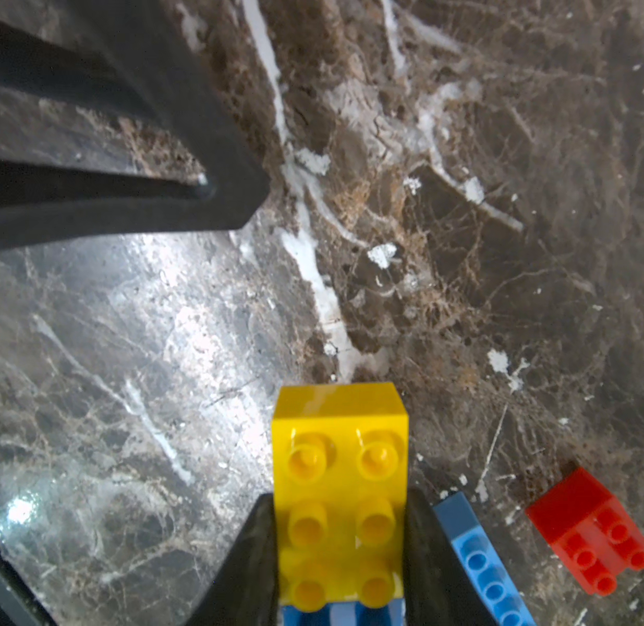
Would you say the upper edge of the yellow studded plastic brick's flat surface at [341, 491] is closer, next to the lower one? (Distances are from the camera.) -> Yes
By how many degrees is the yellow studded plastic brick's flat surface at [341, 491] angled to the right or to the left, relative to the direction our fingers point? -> Right by 3 degrees
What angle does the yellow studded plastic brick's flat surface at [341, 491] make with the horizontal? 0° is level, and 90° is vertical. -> 7 degrees
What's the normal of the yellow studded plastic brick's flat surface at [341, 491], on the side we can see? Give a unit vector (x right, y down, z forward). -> (-0.01, 0.10, -0.99)
